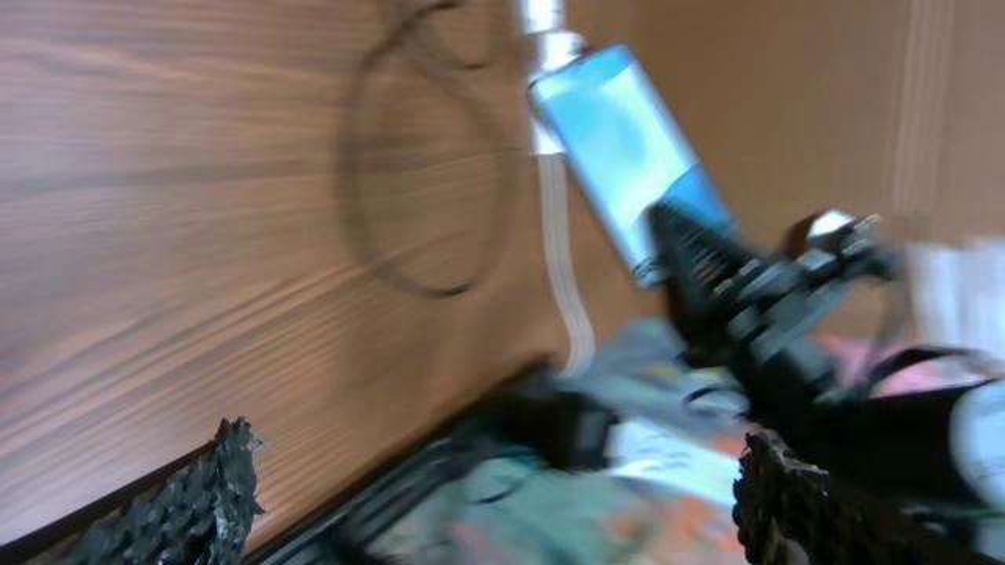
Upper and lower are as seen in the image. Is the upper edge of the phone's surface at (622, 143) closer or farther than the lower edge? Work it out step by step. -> Normal (right, down, forward): [0.15, -0.20, -0.97]
Result: Farther.
